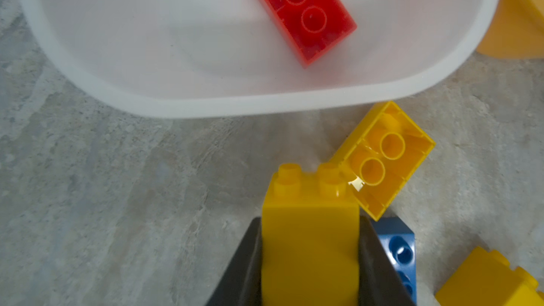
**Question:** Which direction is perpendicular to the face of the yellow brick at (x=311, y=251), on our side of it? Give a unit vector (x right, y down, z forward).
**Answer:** (-0.16, 0.18, -0.97)

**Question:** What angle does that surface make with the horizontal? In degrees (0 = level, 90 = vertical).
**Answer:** 6°.

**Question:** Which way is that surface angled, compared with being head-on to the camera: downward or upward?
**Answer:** Down.

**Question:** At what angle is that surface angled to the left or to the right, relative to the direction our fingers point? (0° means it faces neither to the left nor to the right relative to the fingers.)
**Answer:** Left by 2°.

